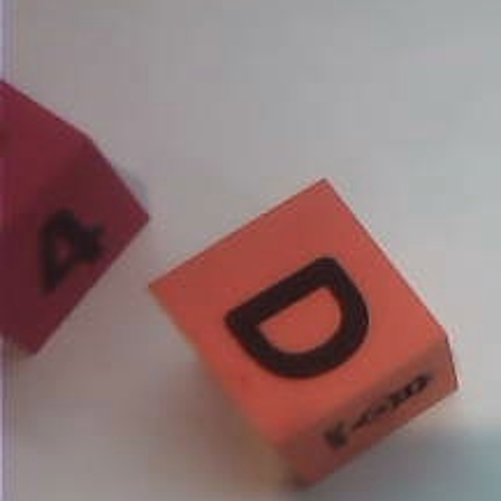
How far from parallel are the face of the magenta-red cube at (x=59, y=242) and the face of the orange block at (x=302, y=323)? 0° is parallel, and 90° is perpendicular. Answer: 88°.
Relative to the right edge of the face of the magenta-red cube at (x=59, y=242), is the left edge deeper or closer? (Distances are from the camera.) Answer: Closer.
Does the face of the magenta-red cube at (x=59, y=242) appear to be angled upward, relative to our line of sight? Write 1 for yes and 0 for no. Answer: 0
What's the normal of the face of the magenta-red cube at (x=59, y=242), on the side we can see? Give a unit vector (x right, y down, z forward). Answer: x=0.79, y=0.50, z=-0.35
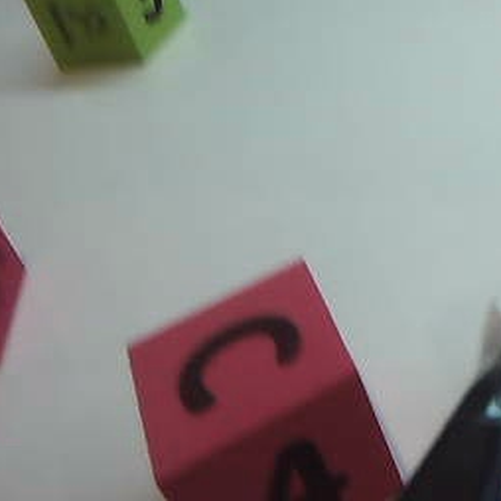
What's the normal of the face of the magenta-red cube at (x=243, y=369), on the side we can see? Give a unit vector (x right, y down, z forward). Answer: x=-0.34, y=-0.71, z=-0.62
